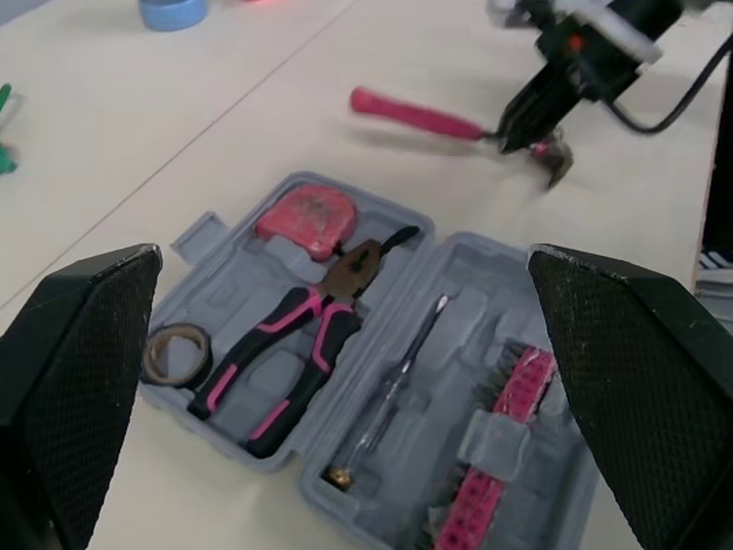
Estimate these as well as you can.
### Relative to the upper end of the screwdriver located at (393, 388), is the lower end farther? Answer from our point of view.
No

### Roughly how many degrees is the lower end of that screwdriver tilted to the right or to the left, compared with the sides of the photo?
To the left by 28 degrees

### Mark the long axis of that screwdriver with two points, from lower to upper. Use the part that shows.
(339, 489) and (444, 294)

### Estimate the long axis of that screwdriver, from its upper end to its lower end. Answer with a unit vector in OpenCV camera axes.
x=-0.47, y=0.71, z=-0.53

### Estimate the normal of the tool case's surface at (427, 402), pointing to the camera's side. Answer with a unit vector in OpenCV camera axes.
x=0.06, y=-0.57, z=-0.82

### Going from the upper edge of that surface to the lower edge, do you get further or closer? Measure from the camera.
Closer

